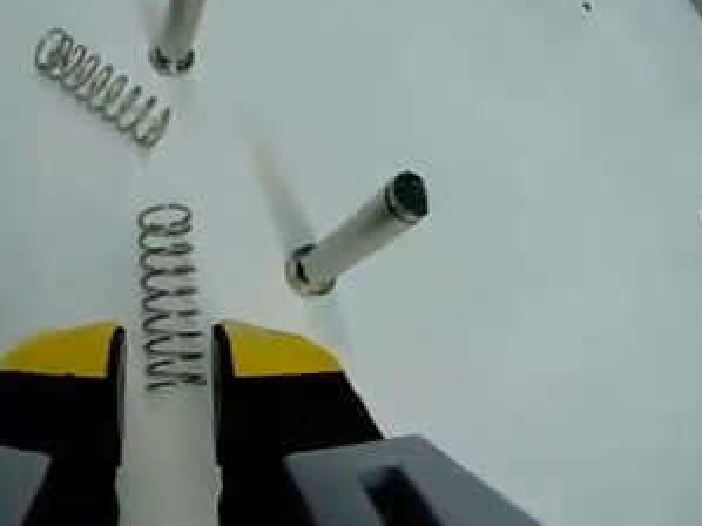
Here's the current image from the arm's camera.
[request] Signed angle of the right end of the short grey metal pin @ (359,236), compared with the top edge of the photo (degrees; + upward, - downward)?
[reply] 36
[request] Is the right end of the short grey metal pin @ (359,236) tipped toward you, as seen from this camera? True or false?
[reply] True
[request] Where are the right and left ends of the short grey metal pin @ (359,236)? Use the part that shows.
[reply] (425,184) and (290,284)
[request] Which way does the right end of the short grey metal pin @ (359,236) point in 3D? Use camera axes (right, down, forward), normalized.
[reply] [0.48, -0.30, -0.83]
